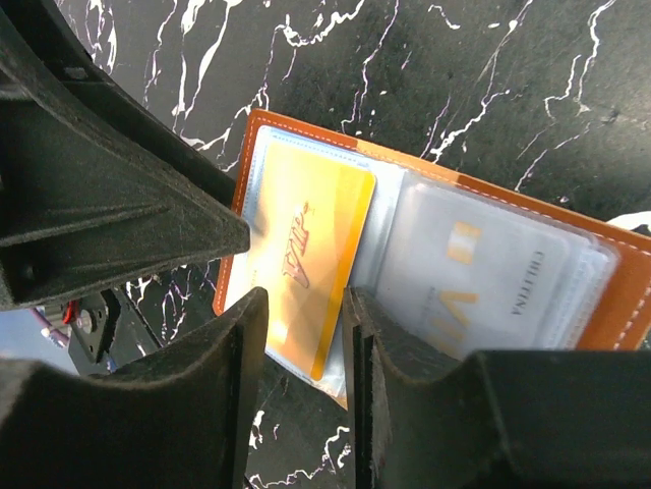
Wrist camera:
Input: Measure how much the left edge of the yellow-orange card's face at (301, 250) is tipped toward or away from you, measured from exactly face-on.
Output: Away by 42°
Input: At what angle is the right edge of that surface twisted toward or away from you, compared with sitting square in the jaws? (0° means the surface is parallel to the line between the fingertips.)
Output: Toward by 40°
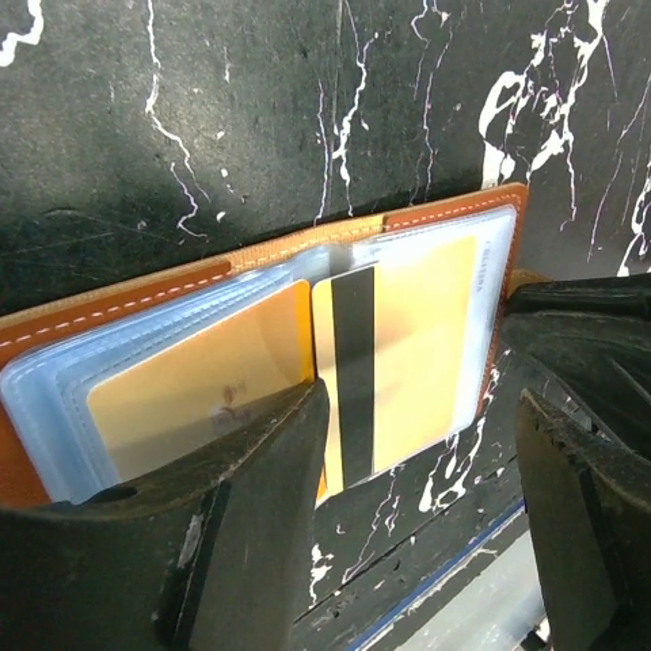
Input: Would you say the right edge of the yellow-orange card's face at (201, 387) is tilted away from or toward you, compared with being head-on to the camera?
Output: Away
